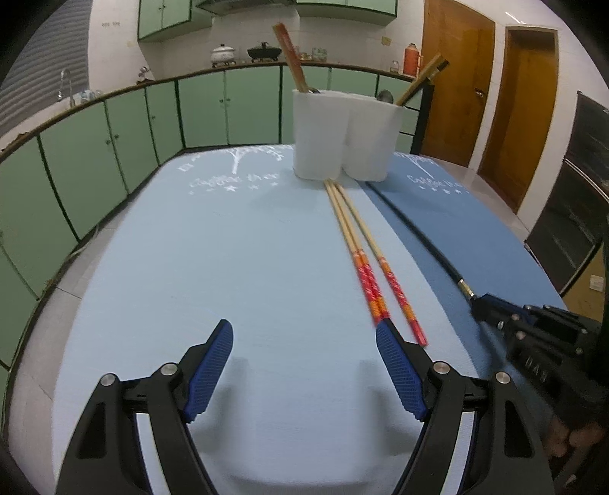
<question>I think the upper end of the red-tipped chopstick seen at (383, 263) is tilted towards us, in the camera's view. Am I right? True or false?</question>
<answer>False</answer>
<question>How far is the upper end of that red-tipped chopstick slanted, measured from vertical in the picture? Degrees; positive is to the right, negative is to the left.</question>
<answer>-28</answer>
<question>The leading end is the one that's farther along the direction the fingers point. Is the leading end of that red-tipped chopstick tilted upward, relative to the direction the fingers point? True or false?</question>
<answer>True</answer>
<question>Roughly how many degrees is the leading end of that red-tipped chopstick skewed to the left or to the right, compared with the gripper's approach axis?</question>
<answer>Left by 11 degrees</answer>
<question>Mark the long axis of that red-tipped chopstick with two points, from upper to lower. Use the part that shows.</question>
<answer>(336, 182) and (424, 346)</answer>
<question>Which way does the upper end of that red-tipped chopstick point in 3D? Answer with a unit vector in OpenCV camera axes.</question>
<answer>(-0.17, -0.66, 0.74)</answer>
